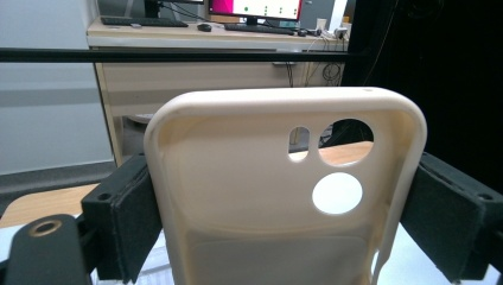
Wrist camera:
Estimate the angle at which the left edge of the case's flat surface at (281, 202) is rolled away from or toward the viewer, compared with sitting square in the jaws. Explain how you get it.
Normal (right, down, forward): x=0.04, y=0.38, z=-0.92
Line between the fingertips: x=1.00, y=0.00, z=0.00
Result: Toward by 2 degrees
